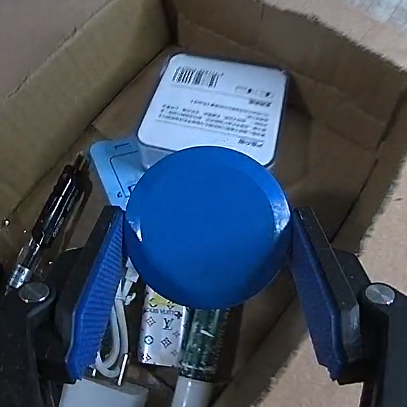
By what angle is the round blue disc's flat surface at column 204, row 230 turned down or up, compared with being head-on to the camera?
0°

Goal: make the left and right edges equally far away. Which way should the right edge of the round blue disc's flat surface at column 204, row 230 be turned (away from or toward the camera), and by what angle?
turn it away from the camera by 3°

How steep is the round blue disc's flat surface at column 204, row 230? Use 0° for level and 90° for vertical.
15°

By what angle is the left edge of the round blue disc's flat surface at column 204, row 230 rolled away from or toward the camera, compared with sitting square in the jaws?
away by 3°

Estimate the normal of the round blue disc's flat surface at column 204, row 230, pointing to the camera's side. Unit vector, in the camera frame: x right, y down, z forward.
x=-0.05, y=-0.07, z=-1.00

